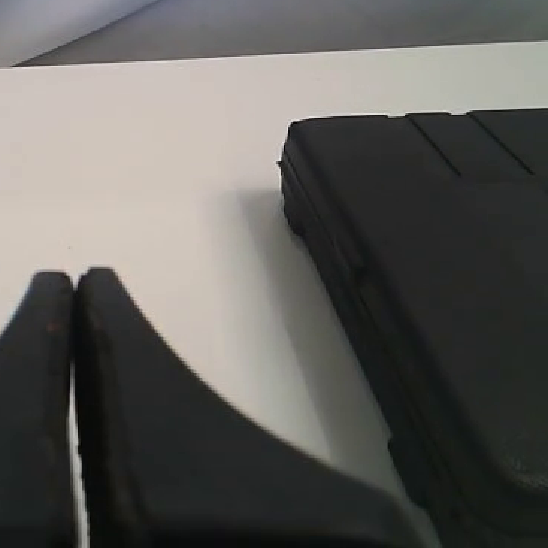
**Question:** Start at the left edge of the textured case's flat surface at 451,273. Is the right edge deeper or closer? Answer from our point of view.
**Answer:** Deeper.

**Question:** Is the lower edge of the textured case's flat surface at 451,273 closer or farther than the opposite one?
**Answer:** Closer.

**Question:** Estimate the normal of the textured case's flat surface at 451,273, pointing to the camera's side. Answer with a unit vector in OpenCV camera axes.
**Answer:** [0.10, -0.77, -0.62]

